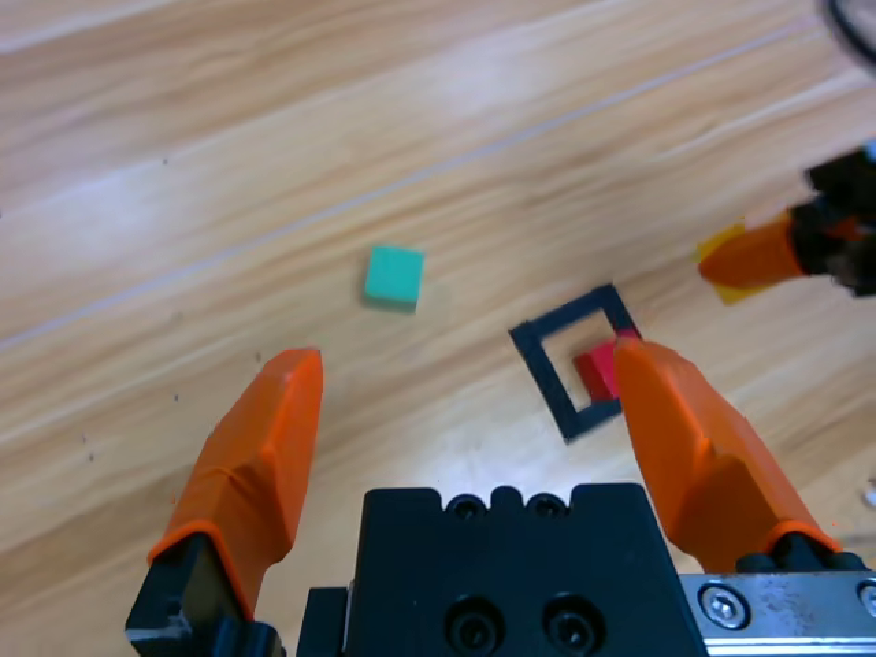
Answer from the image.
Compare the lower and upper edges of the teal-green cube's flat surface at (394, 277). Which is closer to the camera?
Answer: The lower edge
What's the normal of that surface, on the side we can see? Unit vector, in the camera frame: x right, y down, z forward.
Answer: (0.10, -0.23, -0.97)
